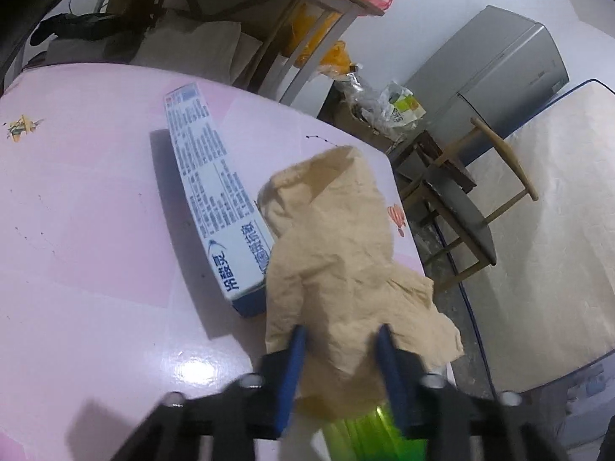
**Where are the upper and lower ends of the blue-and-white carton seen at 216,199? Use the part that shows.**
182,86 and 264,310

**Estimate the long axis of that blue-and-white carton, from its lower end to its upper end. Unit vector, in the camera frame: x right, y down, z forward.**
x=-0.46, y=-0.81, z=0.38

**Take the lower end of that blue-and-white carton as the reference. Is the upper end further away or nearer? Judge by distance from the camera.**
further away

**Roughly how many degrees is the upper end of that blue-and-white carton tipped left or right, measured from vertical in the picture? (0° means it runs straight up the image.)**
left by 20°

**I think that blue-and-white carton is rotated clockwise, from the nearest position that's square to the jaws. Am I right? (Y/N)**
N

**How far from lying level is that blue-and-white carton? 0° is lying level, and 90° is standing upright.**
0°

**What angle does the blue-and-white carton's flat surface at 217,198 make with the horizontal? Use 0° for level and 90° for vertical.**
30°

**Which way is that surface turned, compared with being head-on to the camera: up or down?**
up

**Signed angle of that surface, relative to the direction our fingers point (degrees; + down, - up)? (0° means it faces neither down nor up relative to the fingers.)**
-32

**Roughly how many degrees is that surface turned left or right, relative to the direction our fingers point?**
right by 7°

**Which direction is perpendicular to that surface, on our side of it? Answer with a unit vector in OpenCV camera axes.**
x=0.01, y=-0.43, z=-0.90

